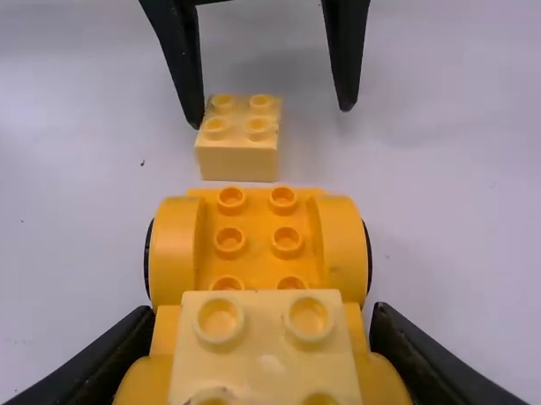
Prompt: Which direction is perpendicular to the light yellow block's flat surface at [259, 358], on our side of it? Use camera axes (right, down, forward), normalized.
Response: (0.02, -0.65, -0.76)

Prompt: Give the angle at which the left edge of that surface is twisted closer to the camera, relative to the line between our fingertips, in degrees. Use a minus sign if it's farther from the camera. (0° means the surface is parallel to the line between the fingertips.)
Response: 1

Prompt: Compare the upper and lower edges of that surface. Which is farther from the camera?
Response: upper

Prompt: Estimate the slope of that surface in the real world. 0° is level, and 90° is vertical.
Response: 3°

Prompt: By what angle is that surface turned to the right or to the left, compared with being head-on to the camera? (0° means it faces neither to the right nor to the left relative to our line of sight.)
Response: 0°

